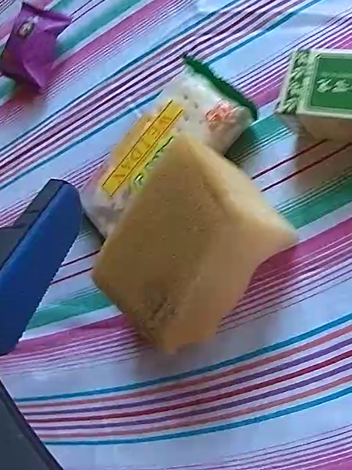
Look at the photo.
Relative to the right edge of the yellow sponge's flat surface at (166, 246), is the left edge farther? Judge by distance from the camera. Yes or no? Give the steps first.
Normal (right, down, forward): [-0.61, 0.07, -0.79]
Result: Yes
